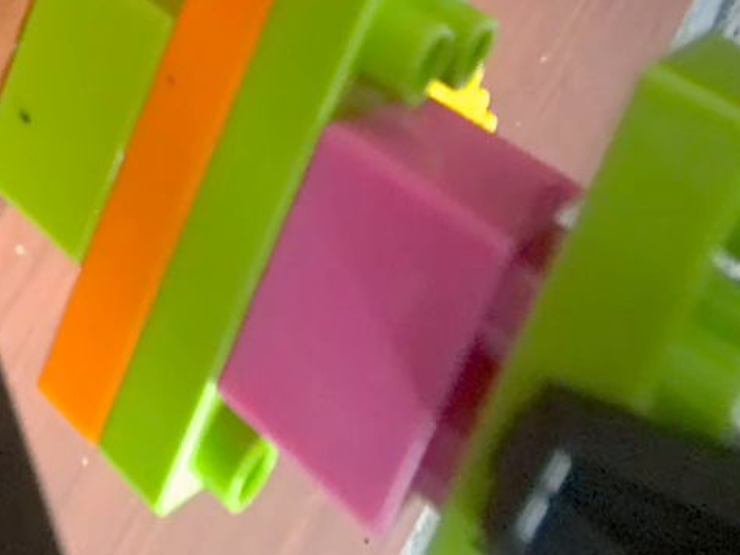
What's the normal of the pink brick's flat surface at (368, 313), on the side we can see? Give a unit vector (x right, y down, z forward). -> [-0.34, 0.29, -0.90]
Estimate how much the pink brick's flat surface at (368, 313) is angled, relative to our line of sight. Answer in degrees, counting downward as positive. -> 19
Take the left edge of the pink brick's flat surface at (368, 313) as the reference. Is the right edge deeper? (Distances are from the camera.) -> nope
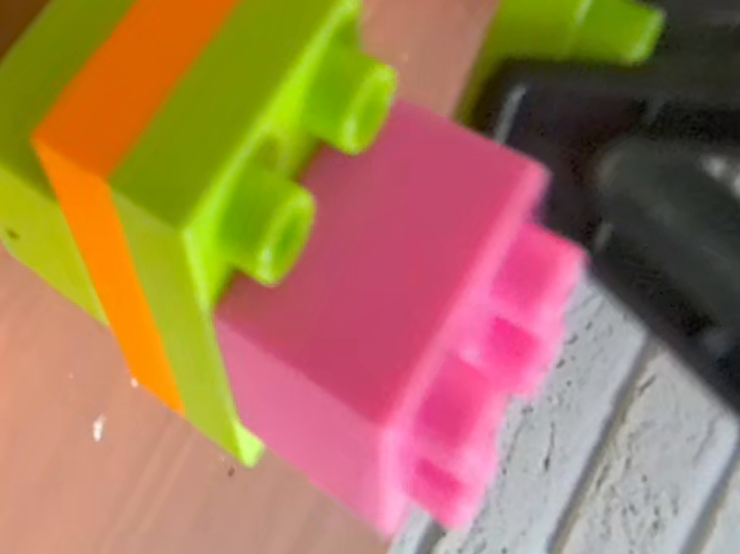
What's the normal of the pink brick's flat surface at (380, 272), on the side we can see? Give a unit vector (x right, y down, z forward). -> [0.15, -0.37, -0.92]
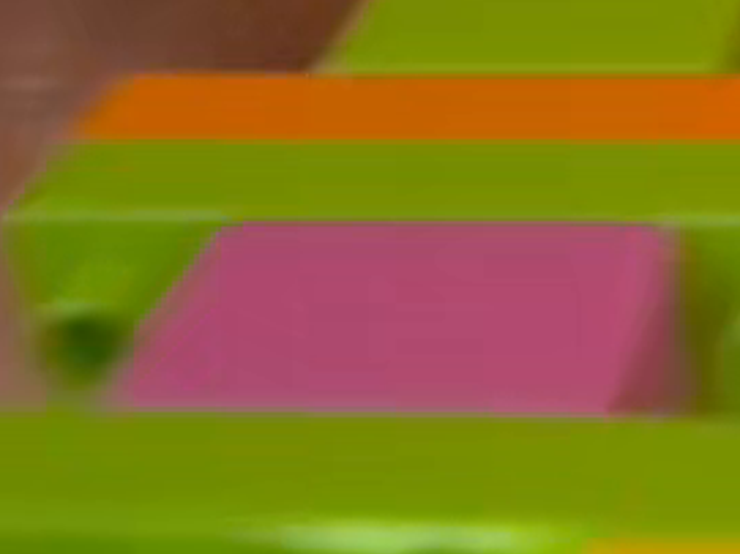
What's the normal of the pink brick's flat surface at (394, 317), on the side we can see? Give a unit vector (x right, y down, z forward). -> [-0.15, -0.85, -0.51]
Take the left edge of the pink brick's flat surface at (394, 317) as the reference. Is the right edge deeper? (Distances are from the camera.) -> nope
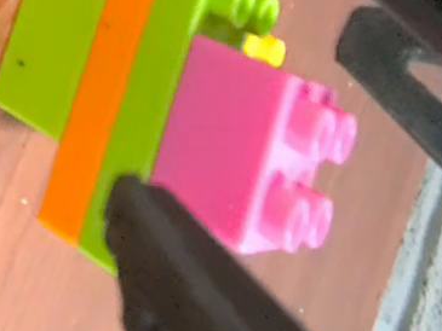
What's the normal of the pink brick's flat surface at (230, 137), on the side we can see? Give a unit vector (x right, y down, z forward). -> [-0.30, 0.05, -0.95]
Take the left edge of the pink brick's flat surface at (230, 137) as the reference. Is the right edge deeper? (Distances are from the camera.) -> nope
